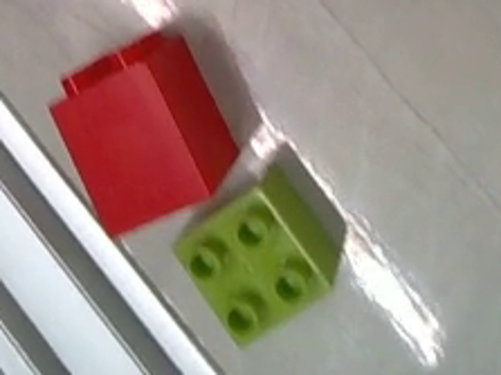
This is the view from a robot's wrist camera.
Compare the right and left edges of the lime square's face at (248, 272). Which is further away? Left
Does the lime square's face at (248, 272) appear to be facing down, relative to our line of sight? Yes
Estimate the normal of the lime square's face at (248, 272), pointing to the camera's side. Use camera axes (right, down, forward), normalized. x=-0.17, y=0.31, z=-0.94
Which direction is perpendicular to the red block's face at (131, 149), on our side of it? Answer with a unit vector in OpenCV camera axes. x=-0.22, y=0.34, z=-0.92
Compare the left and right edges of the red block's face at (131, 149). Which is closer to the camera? Right
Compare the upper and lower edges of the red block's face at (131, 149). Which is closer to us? Upper
